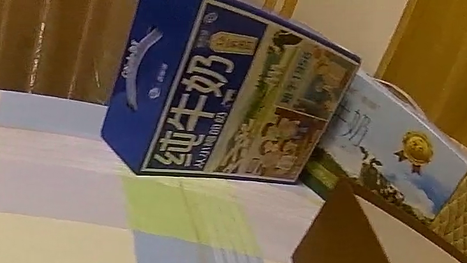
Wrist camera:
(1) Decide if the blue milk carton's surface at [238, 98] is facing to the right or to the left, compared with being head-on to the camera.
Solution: Right
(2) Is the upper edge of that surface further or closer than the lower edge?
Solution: Closer
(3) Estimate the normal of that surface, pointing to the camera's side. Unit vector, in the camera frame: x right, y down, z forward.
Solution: (0.57, 0.53, -0.62)
